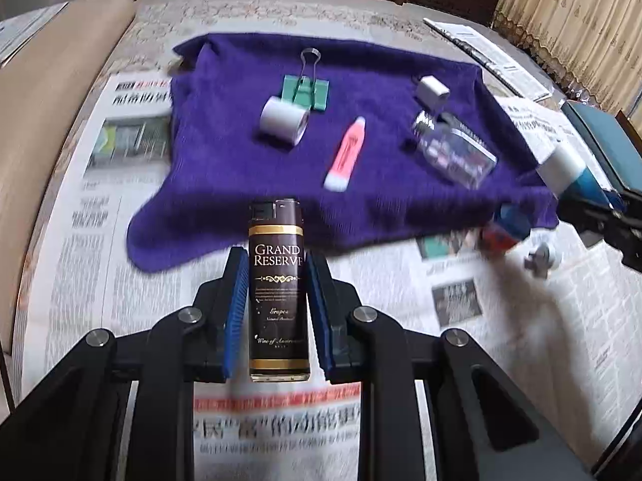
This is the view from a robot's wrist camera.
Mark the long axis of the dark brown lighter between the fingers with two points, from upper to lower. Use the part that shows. [274, 199] and [280, 381]
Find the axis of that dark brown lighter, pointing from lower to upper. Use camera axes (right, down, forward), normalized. x=-0.10, y=-0.93, z=0.36
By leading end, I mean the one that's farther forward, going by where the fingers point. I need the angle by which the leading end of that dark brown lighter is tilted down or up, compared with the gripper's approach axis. Up by 42 degrees
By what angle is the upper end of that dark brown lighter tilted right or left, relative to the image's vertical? Left by 2 degrees
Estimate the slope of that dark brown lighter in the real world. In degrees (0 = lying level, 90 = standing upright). 5 degrees
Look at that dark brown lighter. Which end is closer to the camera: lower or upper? The lower end
